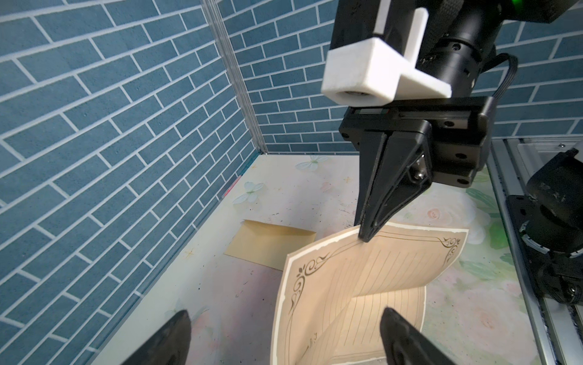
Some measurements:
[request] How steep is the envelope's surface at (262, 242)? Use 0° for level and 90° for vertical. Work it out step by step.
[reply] Normal (right, down, forward): (-0.25, -0.76, -0.60)
Up: (-0.24, -0.77, -0.59)
Result: 0 deg.
